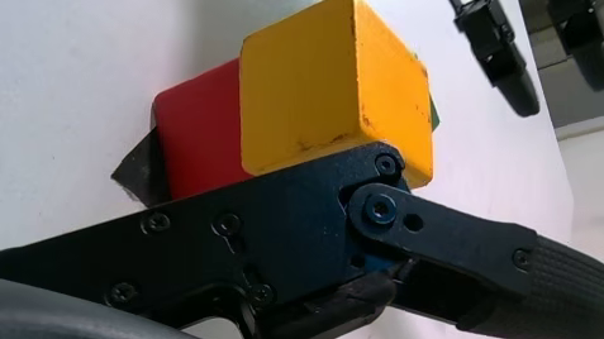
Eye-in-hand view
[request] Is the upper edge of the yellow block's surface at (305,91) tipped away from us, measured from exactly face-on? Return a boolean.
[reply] True
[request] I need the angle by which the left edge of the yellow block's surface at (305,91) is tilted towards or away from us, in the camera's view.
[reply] Away from us by 41°.
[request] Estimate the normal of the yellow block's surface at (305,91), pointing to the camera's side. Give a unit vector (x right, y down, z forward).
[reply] (-0.62, -0.27, -0.74)
